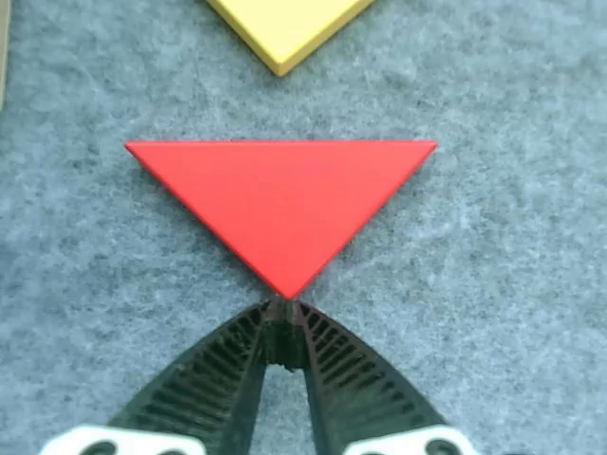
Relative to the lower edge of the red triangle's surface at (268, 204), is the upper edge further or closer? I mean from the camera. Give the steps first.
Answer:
Normal (right, down, forward): [0.03, -0.19, -0.98]
Result: further
